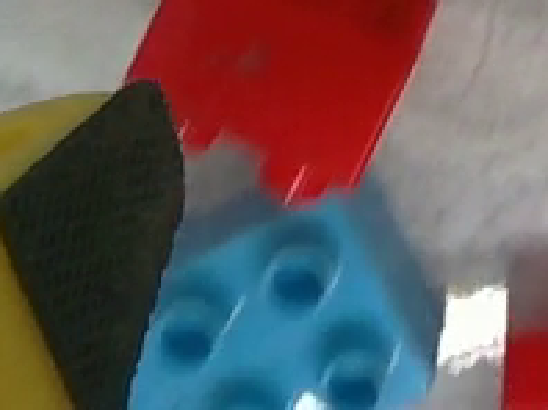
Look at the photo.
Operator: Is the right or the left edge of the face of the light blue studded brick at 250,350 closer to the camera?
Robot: the right edge
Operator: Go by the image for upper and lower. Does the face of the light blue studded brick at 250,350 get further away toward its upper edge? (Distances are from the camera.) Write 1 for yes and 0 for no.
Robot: 0
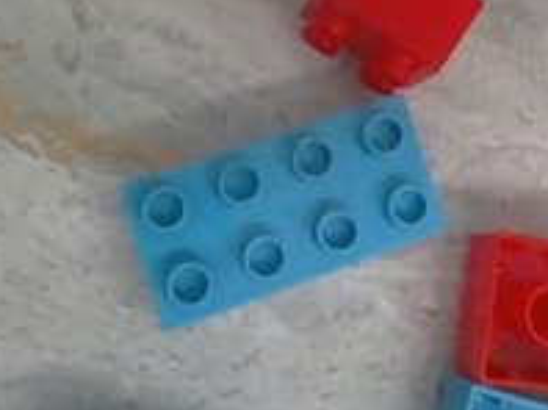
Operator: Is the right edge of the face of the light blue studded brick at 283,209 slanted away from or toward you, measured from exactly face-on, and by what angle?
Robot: away from me by 6 degrees
